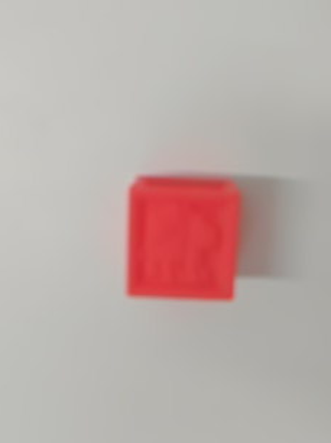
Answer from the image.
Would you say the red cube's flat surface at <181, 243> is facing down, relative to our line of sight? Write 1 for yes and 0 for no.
1
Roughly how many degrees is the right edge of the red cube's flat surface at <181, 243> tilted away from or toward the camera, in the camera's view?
Away by 1°.
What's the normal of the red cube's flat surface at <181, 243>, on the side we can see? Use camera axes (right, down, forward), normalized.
x=0.00, y=0.12, z=-0.99
